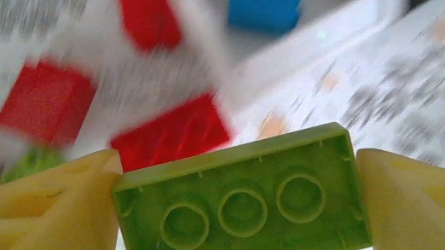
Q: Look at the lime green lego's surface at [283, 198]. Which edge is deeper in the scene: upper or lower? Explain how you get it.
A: Normal (right, down, forward): (-0.05, 0.24, -0.97)
Result: lower
